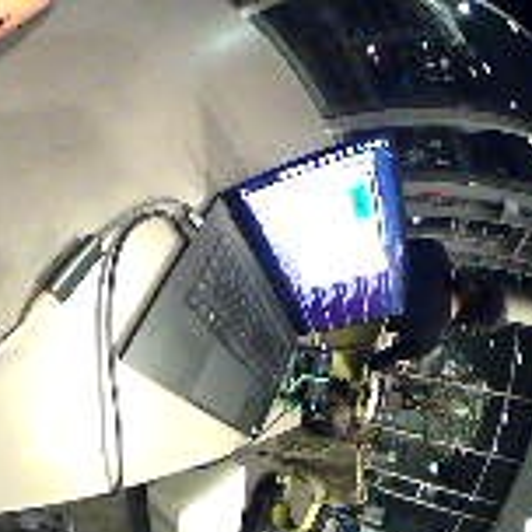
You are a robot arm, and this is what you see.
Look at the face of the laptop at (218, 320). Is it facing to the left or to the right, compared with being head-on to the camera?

To the right.

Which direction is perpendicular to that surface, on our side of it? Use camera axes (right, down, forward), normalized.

[0.88, -0.02, -0.48]

